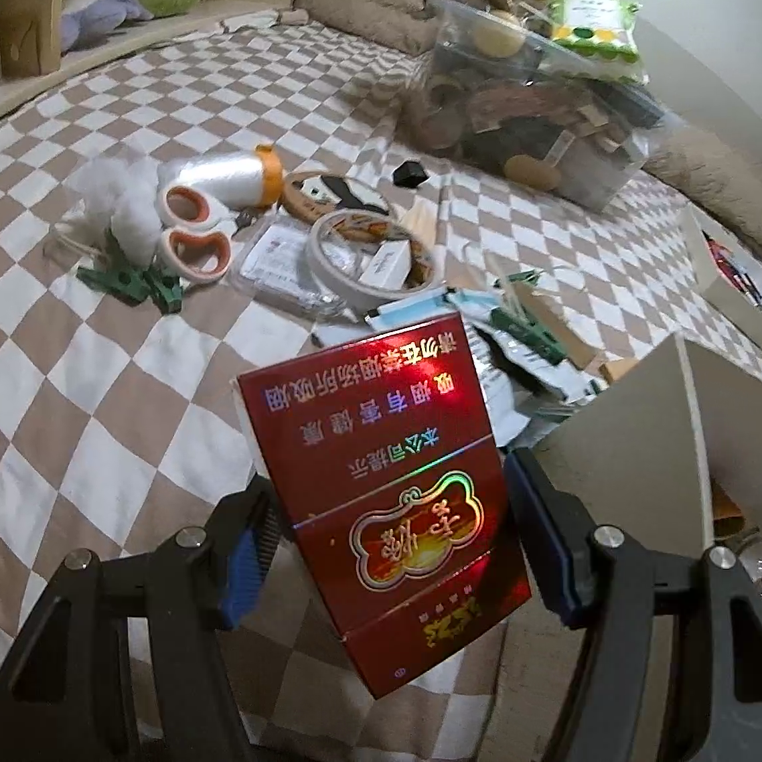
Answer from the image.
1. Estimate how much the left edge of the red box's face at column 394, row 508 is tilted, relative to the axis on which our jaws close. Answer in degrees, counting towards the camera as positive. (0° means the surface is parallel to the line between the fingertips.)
27
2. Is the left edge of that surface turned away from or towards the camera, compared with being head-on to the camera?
towards
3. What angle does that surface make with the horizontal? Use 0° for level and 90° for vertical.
30 degrees
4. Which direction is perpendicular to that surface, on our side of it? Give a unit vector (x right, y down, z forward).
(0.43, -0.04, -0.90)
